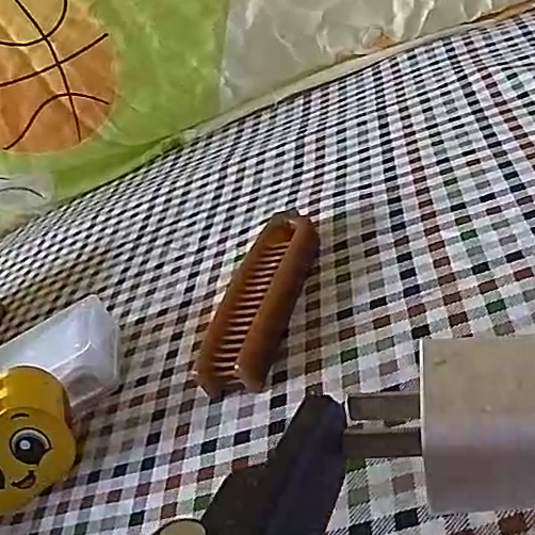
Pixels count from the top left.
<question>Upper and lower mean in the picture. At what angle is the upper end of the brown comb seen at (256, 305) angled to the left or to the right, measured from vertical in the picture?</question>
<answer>To the right by 24 deg</answer>
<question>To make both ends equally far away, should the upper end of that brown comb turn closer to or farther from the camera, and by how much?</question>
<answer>Turn it closer to the camera by 43 deg</answer>
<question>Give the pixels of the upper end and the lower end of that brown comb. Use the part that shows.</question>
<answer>(300, 212) and (215, 399)</answer>
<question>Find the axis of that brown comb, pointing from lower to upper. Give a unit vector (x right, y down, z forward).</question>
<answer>x=0.32, y=-0.64, z=0.70</answer>
